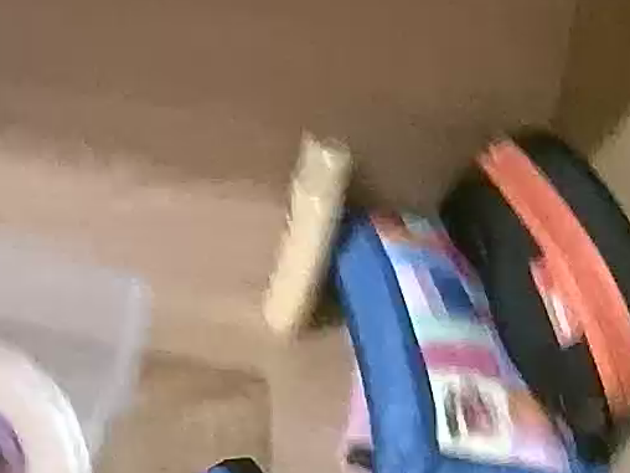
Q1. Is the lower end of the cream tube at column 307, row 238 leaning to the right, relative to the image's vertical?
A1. Nope.

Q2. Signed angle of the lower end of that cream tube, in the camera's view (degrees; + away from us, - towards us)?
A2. 27

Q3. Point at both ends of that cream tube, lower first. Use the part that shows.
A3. column 276, row 336 and column 333, row 138

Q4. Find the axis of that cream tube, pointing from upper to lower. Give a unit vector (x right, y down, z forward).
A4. [-0.27, 0.86, 0.44]

